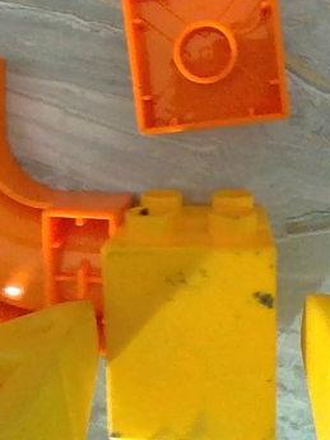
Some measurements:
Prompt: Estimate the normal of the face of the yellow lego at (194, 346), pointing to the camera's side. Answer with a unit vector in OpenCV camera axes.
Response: x=-0.15, y=0.27, z=-0.95

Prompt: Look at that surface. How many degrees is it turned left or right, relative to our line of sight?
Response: left by 6°

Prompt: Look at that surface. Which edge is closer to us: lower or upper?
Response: upper

